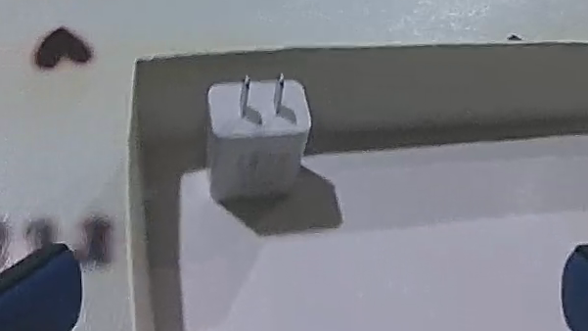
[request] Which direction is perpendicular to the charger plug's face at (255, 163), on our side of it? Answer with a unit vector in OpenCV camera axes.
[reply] x=0.19, y=0.83, z=-0.53
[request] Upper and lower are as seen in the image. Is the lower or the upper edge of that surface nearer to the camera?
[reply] the upper edge
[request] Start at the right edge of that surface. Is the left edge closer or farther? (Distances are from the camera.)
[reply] closer
